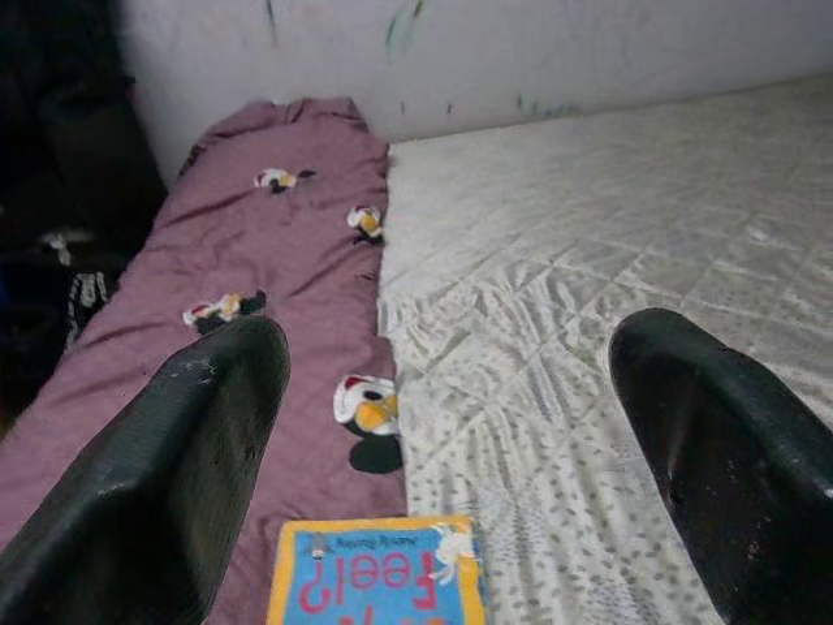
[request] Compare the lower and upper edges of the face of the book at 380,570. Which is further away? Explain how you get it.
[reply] Normal (right, down, forward): x=-0.01, y=-0.76, z=-0.65
Result: upper
